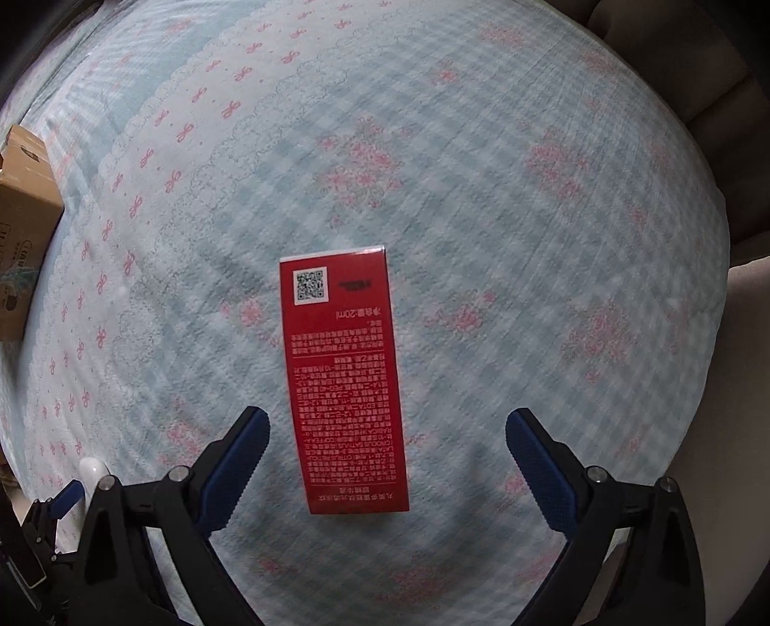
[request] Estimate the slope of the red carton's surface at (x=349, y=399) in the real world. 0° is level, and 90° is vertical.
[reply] 3 deg.
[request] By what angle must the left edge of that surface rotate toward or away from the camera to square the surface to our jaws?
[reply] Turn it toward the camera by 4 deg.
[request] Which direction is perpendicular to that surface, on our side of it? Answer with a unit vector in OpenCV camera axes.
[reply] [-0.06, -0.07, -1.00]
